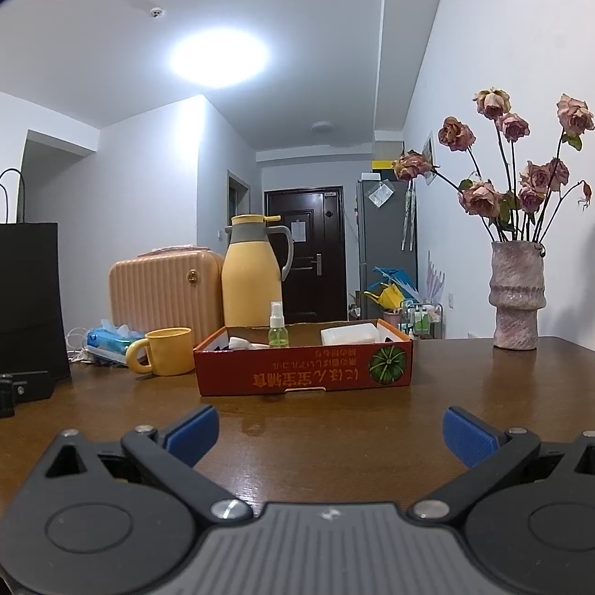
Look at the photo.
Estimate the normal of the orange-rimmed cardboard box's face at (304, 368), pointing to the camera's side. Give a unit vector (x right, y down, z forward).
[0.00, 0.13, -0.99]
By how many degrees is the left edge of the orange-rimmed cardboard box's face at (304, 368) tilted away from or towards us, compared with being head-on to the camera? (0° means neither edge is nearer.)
towards us by 1°
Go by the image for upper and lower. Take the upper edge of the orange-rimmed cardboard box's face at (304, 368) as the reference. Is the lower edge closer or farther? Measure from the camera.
farther
